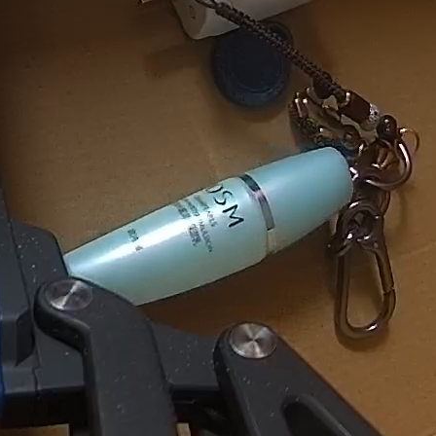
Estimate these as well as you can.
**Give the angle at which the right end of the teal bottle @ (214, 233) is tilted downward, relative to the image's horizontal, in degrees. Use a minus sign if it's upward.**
-23

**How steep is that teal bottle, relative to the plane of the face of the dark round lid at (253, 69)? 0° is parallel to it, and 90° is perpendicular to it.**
4 deg

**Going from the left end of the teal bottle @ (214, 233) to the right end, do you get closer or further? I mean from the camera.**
further

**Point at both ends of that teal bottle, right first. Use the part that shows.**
(350, 167) and (71, 287)

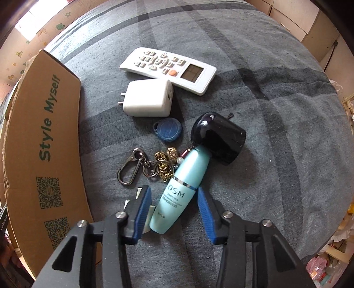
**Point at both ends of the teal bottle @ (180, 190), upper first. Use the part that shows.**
(203, 147) and (155, 232)

